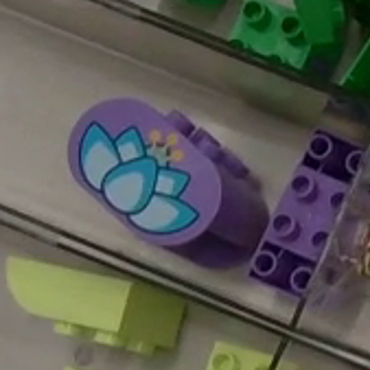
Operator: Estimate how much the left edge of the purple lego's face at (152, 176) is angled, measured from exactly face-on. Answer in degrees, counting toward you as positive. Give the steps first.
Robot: Normal (right, down, forward): (-0.50, -0.30, -0.81)
Result: -33
